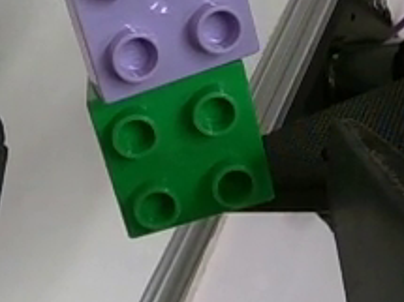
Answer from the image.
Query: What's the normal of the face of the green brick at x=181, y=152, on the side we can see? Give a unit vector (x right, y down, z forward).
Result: [0.12, 0.43, -0.90]
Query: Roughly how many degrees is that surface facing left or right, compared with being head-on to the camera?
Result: right by 6 degrees
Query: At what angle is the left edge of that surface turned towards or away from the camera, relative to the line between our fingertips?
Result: towards the camera by 7 degrees
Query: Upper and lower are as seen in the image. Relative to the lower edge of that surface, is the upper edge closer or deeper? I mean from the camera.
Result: closer
